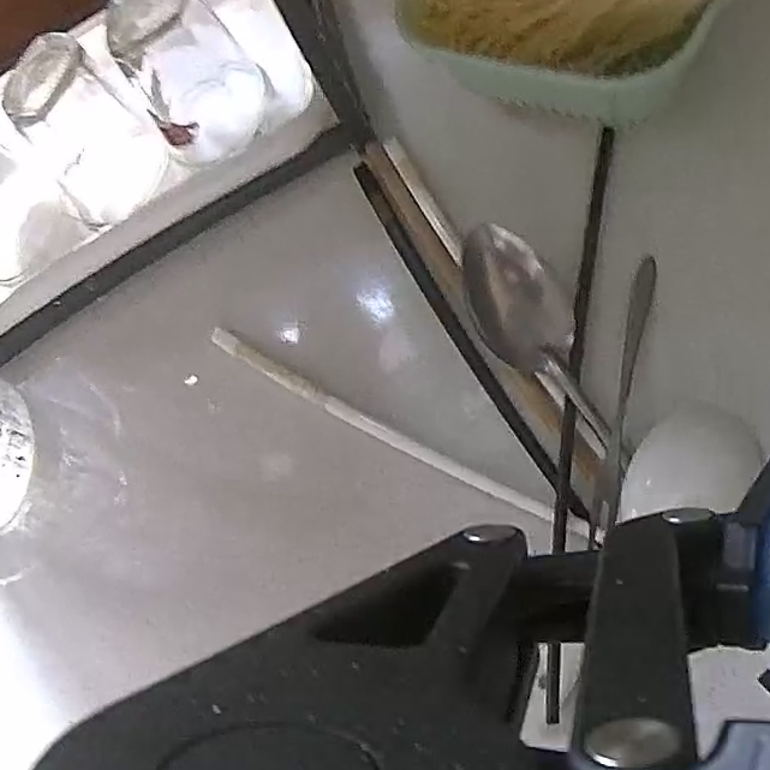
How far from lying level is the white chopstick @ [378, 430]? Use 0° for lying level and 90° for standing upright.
0°.
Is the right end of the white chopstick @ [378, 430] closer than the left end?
Yep.
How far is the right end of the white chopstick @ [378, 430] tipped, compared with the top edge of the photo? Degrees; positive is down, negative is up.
28
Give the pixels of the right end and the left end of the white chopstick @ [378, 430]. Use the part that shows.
[552, 517] and [212, 334]
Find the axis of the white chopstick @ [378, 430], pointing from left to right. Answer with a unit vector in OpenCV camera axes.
x=0.80, y=0.38, z=-0.47
